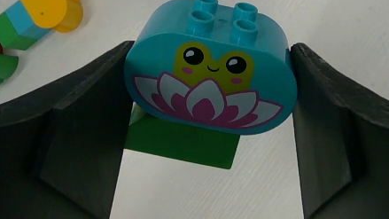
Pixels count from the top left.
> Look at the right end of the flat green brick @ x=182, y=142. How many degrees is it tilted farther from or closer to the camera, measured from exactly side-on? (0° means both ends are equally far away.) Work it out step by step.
Ends: right x=236, y=155; left x=128, y=130
Axis, left to right (right, down, forward): x=0.97, y=0.23, z=0.04
Result: 2 deg farther.
